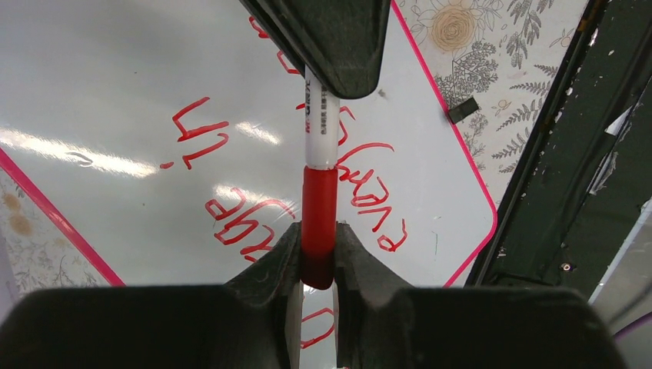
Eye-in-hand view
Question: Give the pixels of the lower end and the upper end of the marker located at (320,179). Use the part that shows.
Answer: (317,289) and (323,68)

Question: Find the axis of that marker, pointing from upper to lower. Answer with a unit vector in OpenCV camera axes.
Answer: (-0.03, 0.96, 0.29)

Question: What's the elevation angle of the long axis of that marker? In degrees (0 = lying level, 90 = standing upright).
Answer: 5 degrees

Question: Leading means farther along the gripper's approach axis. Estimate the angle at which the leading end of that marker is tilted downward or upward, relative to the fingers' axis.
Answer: Up by 57 degrees

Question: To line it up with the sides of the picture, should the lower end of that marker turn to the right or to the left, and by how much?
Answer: Turn it right by 2 degrees

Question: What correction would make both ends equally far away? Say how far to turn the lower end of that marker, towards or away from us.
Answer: Turn it towards us by 18 degrees

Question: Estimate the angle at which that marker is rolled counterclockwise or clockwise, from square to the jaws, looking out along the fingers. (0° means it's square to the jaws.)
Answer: CW by 2 degrees

